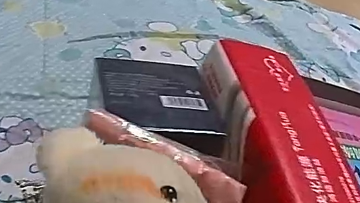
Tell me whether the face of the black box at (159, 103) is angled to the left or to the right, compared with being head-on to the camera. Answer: to the right
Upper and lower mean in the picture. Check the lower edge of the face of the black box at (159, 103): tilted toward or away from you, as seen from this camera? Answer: toward me
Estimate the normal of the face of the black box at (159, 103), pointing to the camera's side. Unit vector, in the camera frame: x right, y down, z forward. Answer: x=0.29, y=-0.76, z=-0.59
